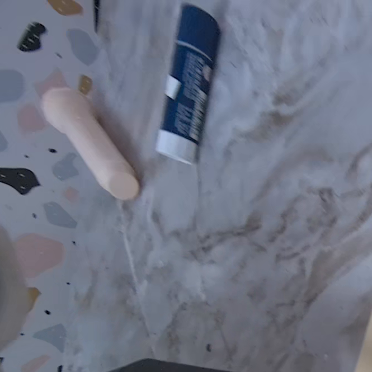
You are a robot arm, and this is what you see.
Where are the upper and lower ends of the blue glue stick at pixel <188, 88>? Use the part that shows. <202, 10> and <175, 159>
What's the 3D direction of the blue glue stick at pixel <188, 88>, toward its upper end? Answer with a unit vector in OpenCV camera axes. x=0.26, y=-0.97, z=0.03
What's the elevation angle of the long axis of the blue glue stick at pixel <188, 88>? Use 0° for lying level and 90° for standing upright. 0 deg
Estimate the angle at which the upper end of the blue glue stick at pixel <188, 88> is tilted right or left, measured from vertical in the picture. right by 11 deg
